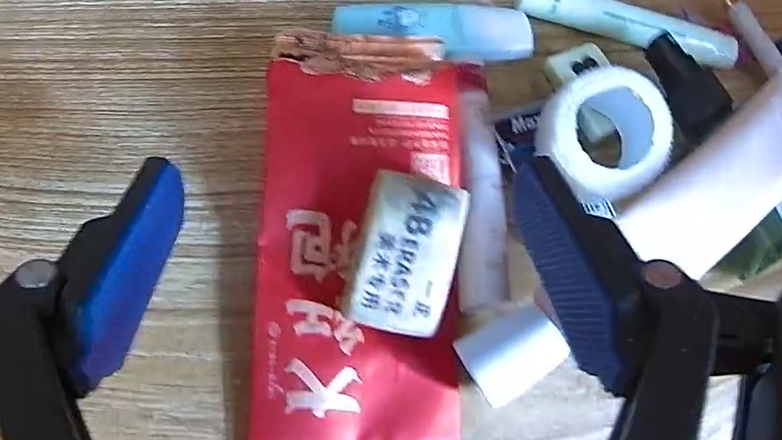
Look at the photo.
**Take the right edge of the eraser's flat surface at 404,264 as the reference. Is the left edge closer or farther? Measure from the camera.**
closer

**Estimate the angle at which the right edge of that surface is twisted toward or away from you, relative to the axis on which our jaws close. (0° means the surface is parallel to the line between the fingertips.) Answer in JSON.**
{"direction": "away", "degrees": 7}

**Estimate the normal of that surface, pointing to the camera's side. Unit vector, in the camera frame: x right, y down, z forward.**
(0.20, 0.00, -0.98)

